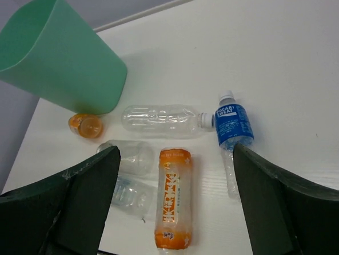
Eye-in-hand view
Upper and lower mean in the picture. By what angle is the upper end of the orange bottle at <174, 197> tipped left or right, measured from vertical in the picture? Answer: Right by 2°.
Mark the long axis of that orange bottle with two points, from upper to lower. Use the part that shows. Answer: <176, 148> and <172, 254>
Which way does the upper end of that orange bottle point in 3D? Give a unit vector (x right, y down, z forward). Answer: x=0.05, y=-0.94, z=0.35
